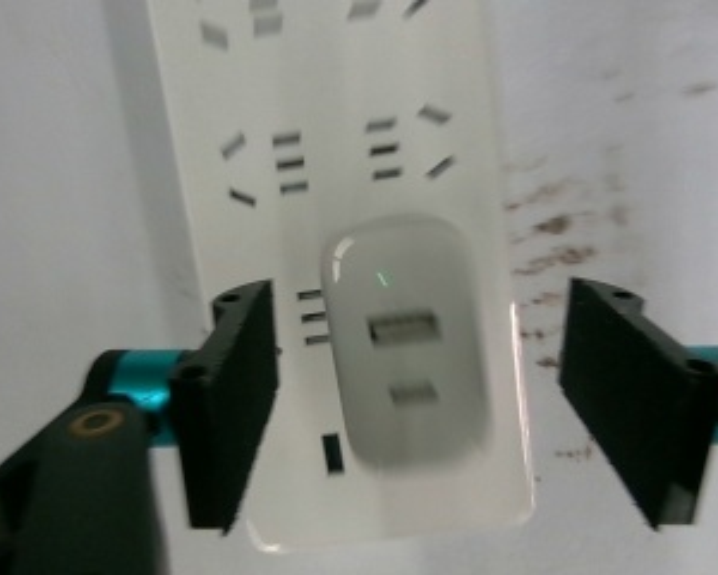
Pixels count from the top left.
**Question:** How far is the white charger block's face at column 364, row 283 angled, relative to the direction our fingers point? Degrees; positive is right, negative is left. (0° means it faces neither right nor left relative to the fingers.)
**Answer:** -1

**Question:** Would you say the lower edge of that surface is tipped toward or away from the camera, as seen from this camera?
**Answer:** away from the camera

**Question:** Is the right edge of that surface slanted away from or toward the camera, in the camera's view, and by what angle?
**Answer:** toward the camera by 1 deg

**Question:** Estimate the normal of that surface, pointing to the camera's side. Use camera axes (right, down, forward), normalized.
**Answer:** x=-0.02, y=0.22, z=-0.97

